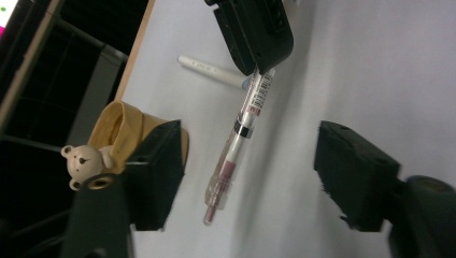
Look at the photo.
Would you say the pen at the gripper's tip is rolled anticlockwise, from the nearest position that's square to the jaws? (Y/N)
N
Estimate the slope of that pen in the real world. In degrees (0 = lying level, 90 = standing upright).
4°
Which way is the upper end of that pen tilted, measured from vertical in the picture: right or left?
right
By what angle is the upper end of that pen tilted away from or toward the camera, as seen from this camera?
toward by 5°
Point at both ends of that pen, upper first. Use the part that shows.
(268, 67) and (203, 223)
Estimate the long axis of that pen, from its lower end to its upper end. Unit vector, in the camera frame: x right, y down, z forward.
x=0.38, y=-0.92, z=-0.02
